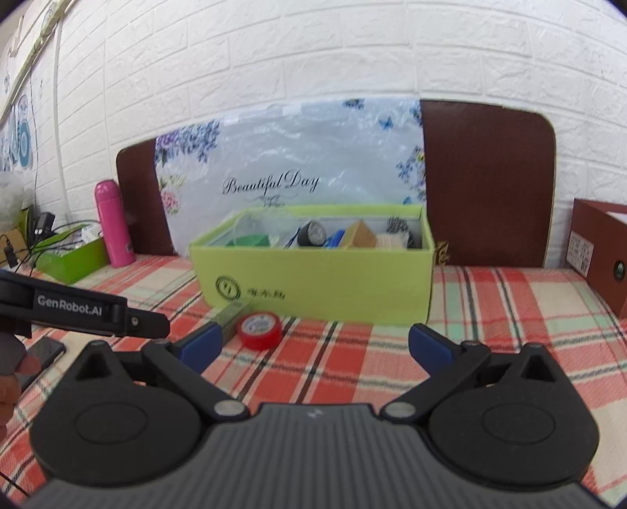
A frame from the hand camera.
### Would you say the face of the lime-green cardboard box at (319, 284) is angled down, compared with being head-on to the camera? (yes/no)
yes

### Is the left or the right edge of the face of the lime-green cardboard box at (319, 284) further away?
the left edge

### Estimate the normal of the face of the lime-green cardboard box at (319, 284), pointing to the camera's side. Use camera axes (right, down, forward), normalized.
x=-0.28, y=0.44, z=-0.85

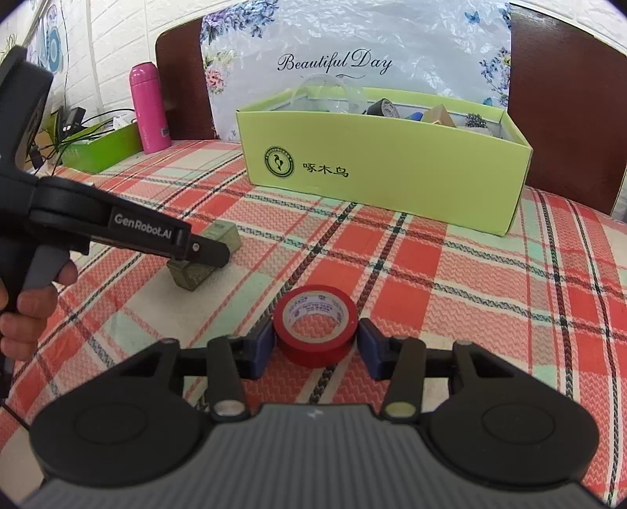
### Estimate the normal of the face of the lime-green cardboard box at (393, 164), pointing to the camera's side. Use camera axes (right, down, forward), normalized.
x=-0.43, y=0.63, z=-0.64

